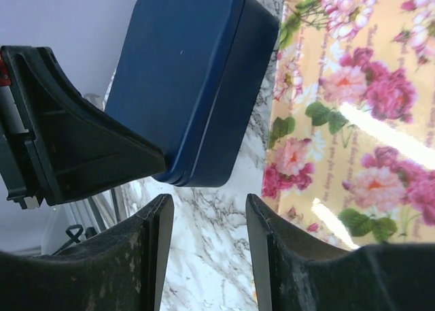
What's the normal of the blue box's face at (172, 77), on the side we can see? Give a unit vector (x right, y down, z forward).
[-0.69, -0.16, -0.71]
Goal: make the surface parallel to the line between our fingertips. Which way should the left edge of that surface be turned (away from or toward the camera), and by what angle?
turn it toward the camera by 42°
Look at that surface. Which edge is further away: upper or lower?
the upper edge
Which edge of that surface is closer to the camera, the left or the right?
the right edge
